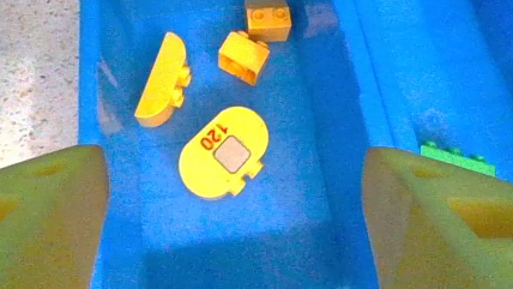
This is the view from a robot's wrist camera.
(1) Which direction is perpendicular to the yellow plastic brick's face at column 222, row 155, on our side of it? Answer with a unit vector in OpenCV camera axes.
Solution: x=0.05, y=-0.18, z=-0.98
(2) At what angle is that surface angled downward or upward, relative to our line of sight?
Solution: Upward by 9°.
